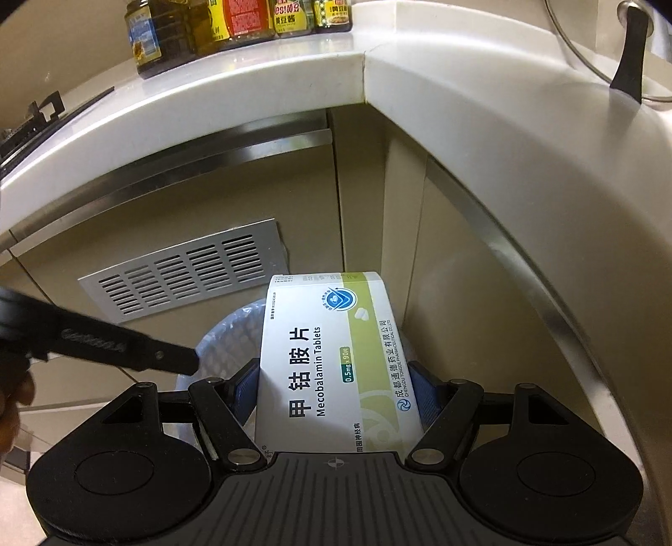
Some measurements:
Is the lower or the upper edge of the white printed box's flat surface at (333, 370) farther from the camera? the upper edge
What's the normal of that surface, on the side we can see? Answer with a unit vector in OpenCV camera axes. (-0.03, -0.78, -0.63)
